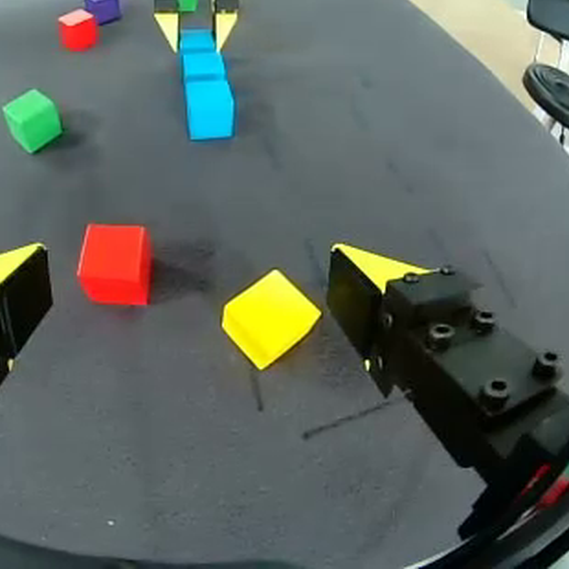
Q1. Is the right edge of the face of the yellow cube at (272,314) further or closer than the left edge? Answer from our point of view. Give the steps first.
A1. Normal (right, down, forward): [0.16, -0.42, -0.90]
Result: Further.

